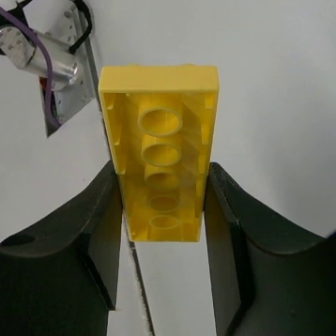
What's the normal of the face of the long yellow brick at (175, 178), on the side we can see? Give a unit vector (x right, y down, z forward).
(0.01, 0.79, -0.61)
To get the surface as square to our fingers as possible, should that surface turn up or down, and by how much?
Turn it 5° down
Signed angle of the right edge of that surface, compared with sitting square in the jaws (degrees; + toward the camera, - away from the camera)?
0
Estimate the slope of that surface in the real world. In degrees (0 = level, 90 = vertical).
68°
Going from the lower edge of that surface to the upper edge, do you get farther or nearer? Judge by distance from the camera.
Nearer
